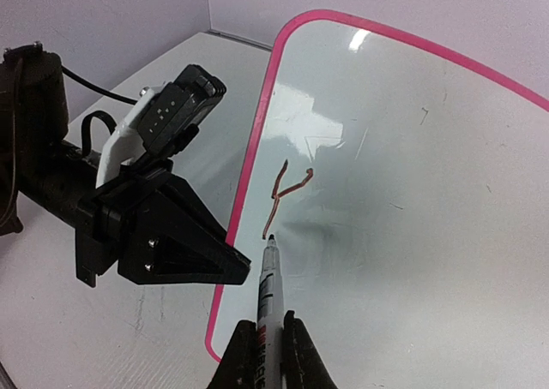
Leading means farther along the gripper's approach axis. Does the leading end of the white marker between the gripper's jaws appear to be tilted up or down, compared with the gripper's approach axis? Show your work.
Ends: upper (x=271, y=235); lower (x=269, y=388)
Axis, lower to upper (right, down, forward): [0.00, -0.27, 0.96]
Fingers: [-0.02, -0.47, 0.88]
Result: down
